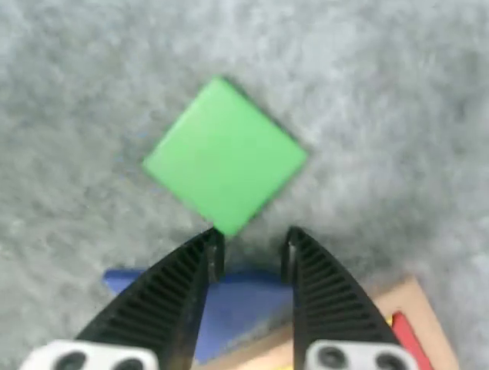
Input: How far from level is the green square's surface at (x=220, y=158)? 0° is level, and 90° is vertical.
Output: 1°.
